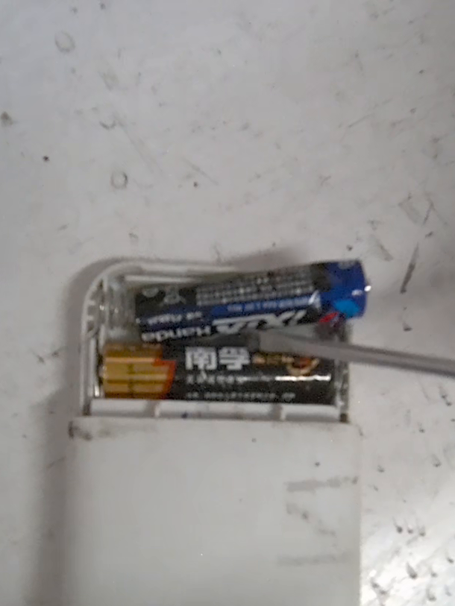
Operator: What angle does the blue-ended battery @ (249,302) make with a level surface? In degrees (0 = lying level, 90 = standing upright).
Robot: 10 degrees
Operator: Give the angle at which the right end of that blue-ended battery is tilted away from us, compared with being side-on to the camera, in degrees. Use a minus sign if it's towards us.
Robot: 6
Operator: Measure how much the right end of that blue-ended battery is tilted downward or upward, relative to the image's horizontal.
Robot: 9 degrees upward
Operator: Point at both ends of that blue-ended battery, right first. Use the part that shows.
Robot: (369,283) and (135,321)
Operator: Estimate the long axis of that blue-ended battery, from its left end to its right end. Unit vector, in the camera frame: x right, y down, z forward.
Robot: [0.99, -0.14, 0.06]
